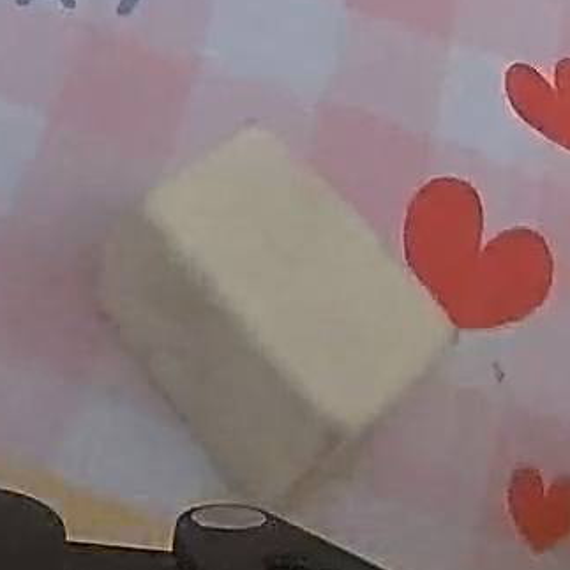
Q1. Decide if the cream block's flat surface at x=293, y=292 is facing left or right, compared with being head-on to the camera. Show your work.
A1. Normal (right, down, forward): x=0.24, y=-0.38, z=-0.89
Result: right

